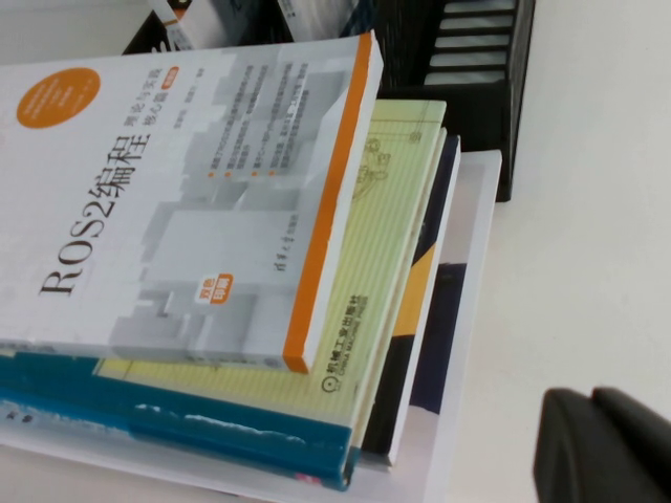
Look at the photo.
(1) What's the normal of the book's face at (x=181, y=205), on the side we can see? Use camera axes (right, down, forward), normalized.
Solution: [-0.20, -0.58, -0.79]
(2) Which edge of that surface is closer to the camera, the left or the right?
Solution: Right
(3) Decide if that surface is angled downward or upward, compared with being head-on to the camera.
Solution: Up
